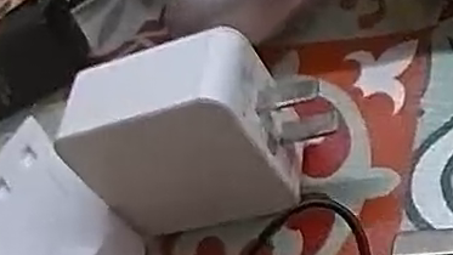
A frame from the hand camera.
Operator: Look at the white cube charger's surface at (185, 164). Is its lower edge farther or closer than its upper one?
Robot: Farther
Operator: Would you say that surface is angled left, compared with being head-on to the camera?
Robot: Yes
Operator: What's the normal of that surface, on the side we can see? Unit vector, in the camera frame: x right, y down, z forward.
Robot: x=-0.17, y=0.74, z=-0.65
